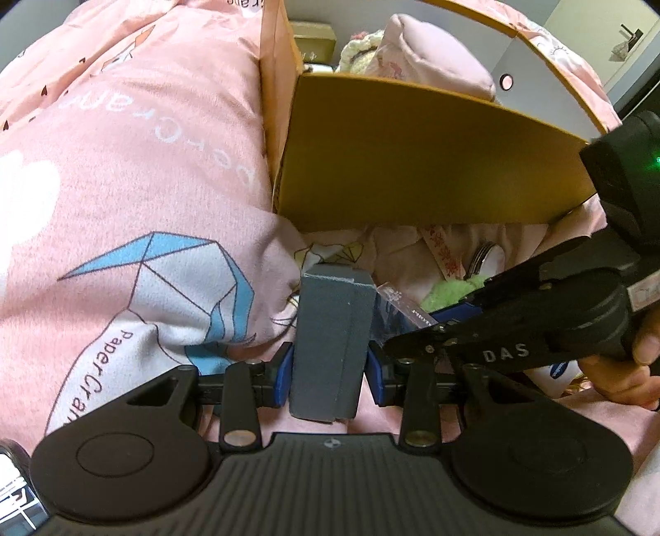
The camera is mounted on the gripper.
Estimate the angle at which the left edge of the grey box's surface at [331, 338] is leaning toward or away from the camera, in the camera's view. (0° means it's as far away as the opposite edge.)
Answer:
2° away
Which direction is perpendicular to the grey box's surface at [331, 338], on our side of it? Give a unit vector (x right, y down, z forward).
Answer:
(-0.04, -0.02, -1.00)
